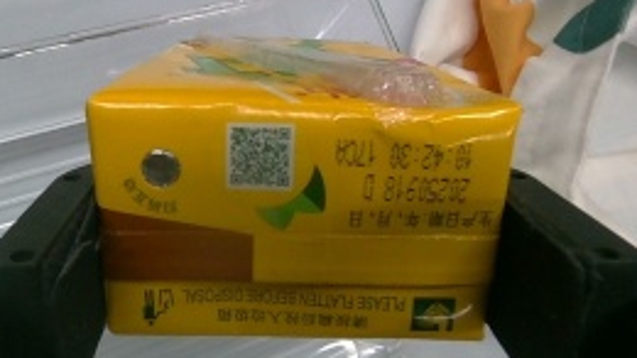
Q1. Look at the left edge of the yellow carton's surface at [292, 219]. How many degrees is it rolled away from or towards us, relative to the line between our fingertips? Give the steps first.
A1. Normal (right, down, forward): x=0.11, y=0.35, z=-0.93
Line between the fingertips: x=0.99, y=0.00, z=0.15
Result: Away by 2 degrees

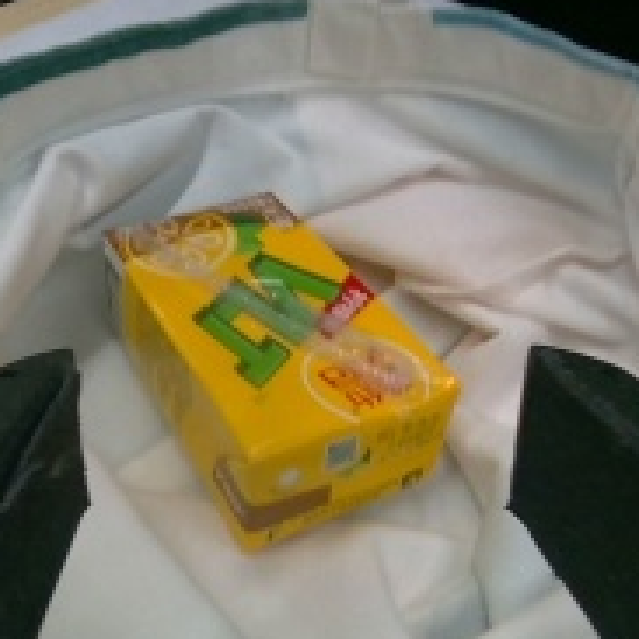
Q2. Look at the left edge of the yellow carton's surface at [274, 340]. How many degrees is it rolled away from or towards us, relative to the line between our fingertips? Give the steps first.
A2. Normal (right, down, forward): x=0.12, y=-0.75, z=-0.66
Line between the fingertips: x=0.99, y=0.00, z=0.12
Result: Towards by 2 degrees

